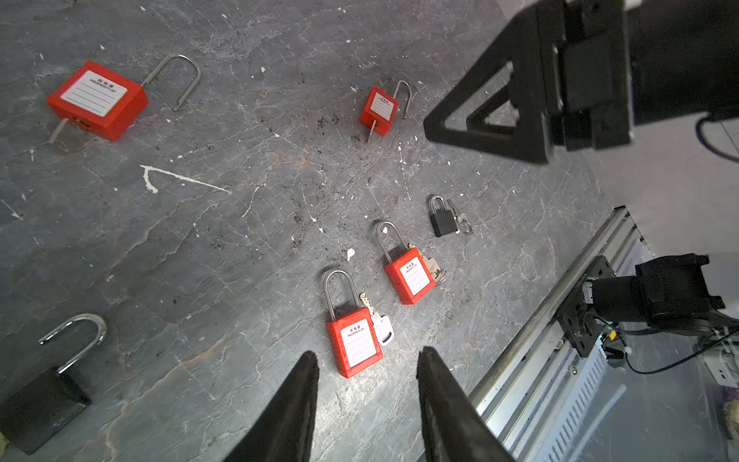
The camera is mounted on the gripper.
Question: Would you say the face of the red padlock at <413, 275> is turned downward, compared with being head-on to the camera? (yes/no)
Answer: No.

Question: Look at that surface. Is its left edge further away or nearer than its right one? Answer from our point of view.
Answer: Nearer.

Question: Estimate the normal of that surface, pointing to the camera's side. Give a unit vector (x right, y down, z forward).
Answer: (0.42, -0.26, -0.87)

